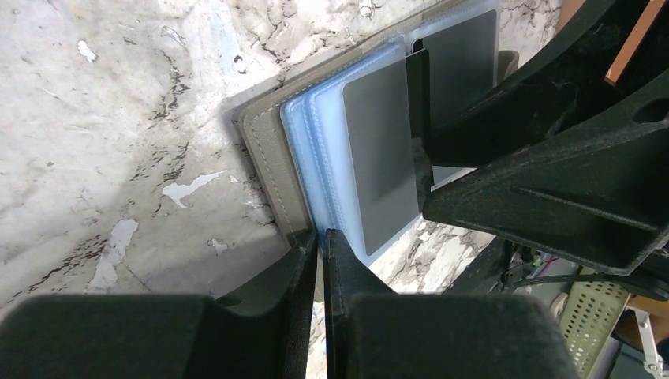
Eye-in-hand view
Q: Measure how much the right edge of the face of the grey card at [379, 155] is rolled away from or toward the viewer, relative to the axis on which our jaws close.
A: 42 deg away
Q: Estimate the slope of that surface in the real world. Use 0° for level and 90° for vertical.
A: 1 deg
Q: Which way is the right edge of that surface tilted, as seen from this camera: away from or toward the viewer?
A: away
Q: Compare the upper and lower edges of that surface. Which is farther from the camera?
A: lower
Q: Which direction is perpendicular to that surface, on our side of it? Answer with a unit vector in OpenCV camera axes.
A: (0.67, 0.30, -0.68)
